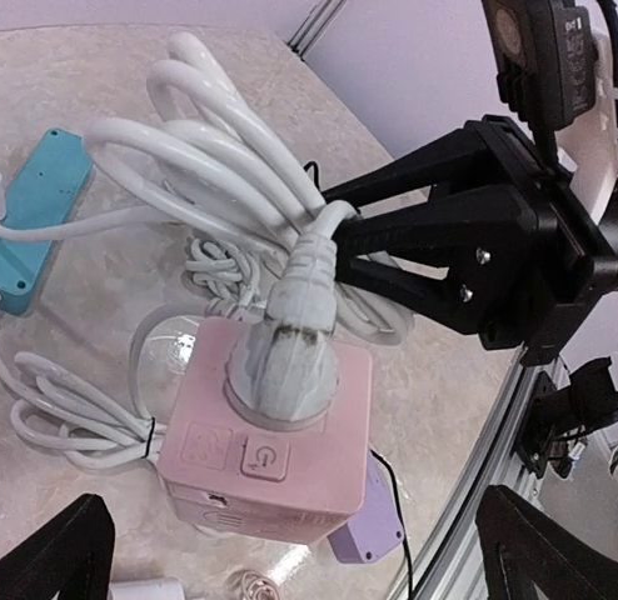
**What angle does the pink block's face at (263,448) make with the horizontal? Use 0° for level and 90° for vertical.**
23 degrees

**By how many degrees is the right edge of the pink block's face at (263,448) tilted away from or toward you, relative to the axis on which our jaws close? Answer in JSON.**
{"direction": "away", "degrees": 9}

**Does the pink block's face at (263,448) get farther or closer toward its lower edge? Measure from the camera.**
Closer

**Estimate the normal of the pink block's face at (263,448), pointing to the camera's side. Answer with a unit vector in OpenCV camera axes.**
(0.18, -0.59, -0.79)

